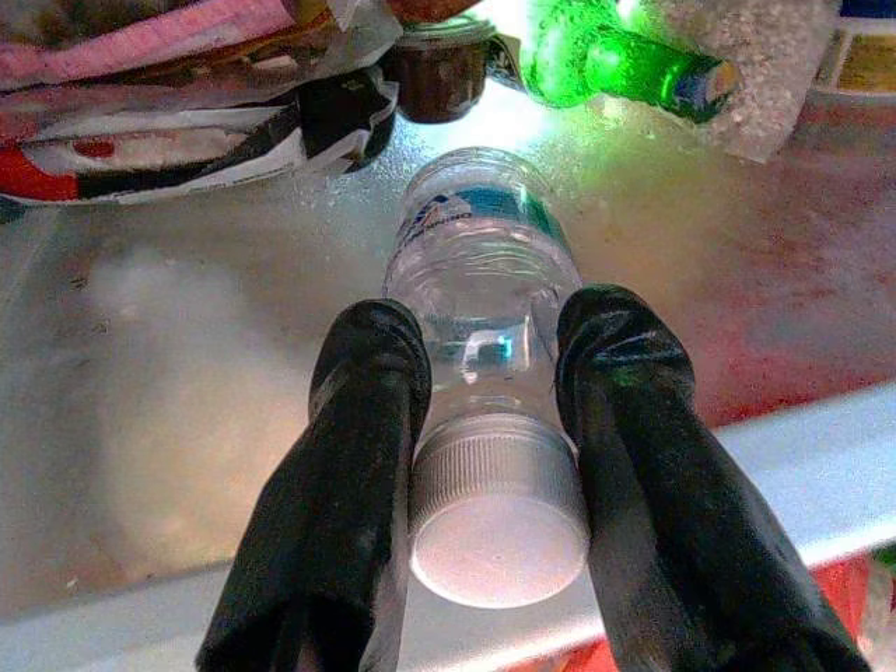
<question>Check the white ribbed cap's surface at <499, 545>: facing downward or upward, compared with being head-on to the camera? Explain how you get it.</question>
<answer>Normal (right, down, forward): x=-0.08, y=0.43, z=-0.90
Result: down</answer>
